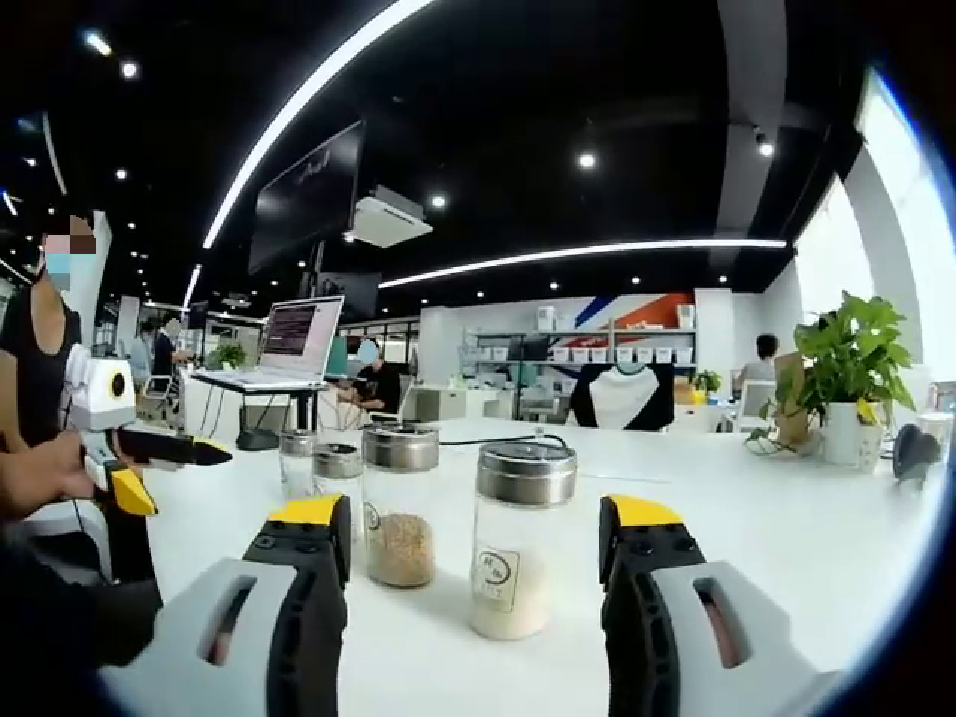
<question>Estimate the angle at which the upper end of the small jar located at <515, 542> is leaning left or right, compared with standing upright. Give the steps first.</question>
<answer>Ends: upper <523, 442>; lower <503, 640>
Axis, lower to upper (right, down, forward): (0.04, -1.00, 0.09)
Up: (0.05, -1.00, 0.06)
Result: 1° left</answer>
